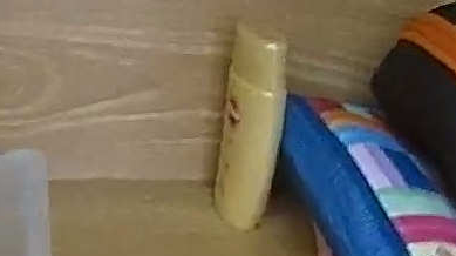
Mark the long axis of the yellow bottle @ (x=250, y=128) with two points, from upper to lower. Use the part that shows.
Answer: (x=260, y=25) and (x=235, y=229)
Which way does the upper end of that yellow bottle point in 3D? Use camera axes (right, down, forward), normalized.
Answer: [0.14, -0.91, -0.39]
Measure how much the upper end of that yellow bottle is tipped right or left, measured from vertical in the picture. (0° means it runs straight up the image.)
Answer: right by 7 deg
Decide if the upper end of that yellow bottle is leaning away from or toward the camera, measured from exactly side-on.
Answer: toward
